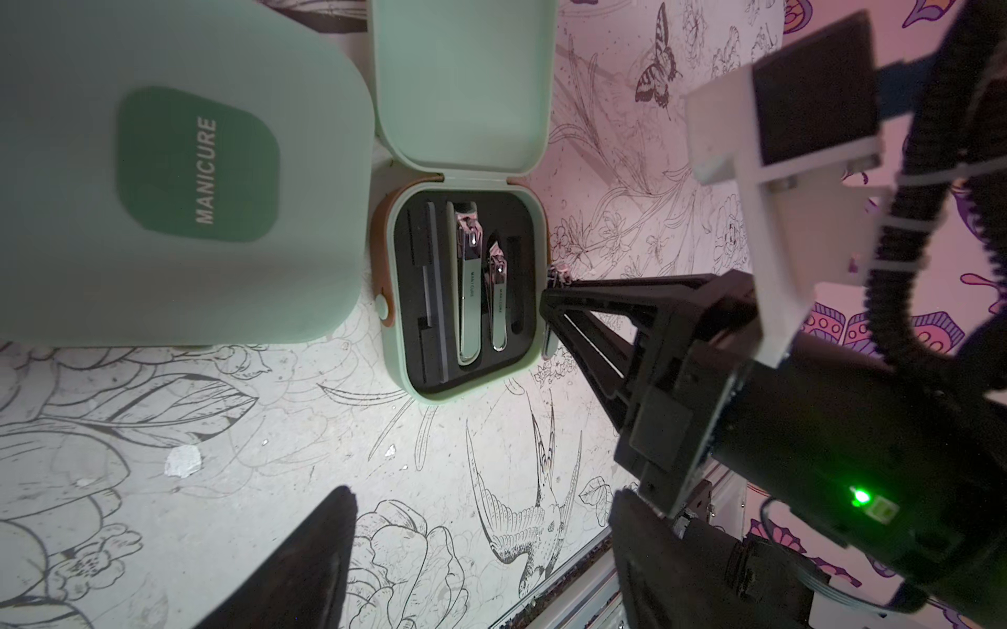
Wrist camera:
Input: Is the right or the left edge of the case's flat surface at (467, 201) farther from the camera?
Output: the right edge
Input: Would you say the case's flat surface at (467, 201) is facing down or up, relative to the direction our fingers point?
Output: up
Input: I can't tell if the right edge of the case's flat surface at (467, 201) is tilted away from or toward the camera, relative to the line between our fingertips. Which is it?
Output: away from the camera
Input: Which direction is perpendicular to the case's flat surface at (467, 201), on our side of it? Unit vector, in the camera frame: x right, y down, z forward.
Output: (0.67, 0.13, -0.73)
